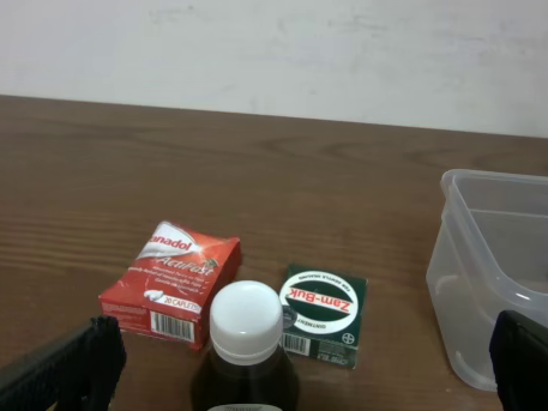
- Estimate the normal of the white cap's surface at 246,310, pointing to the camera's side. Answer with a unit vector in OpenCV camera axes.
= (0.04, -0.79, -0.62)
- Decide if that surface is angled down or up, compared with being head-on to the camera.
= up
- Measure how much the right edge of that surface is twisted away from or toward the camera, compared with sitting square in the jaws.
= 4 degrees away
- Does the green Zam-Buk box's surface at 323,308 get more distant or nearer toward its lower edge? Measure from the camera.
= nearer
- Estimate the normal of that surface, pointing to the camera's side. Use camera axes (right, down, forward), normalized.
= (0.05, -0.79, -0.61)
